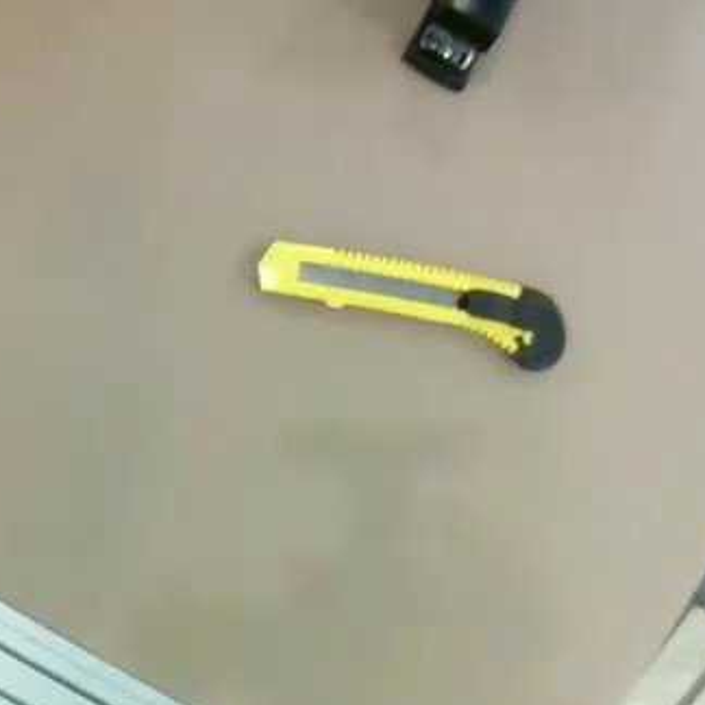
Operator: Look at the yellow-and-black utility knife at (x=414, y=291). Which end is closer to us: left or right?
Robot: the left end
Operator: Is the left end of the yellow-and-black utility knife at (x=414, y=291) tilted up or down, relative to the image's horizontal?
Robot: up
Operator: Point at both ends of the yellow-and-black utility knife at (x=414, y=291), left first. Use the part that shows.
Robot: (x=258, y=261) and (x=568, y=330)
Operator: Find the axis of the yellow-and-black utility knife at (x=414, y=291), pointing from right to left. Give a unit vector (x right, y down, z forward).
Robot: (-0.97, -0.18, -0.14)
